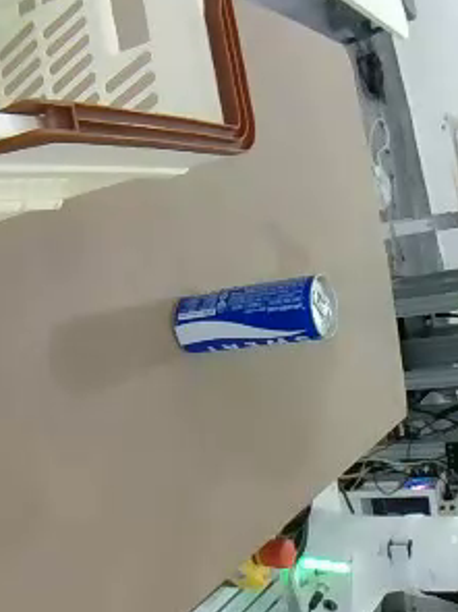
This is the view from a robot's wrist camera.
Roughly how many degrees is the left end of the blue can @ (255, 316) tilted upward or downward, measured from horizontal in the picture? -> 8° downward
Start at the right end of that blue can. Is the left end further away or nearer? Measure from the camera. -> Further away
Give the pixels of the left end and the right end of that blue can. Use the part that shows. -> (174, 327) and (336, 305)
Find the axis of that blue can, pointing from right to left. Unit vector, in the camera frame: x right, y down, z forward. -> (-0.89, 0.13, 0.44)
